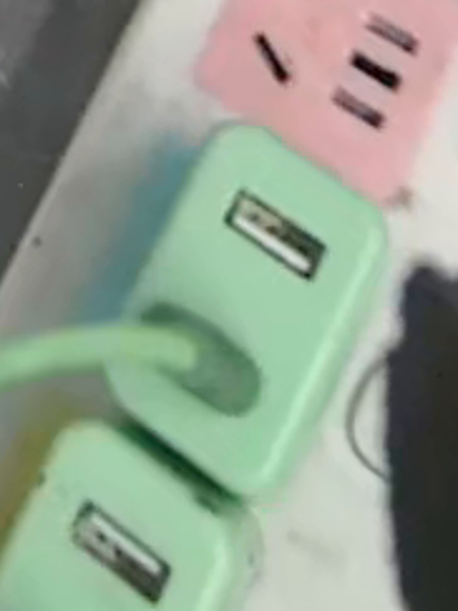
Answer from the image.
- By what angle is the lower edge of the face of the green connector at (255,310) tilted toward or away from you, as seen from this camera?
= 7 degrees toward
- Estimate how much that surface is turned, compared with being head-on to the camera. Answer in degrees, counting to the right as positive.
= -1
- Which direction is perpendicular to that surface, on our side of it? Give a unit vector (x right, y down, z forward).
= (-0.03, -0.12, -0.99)
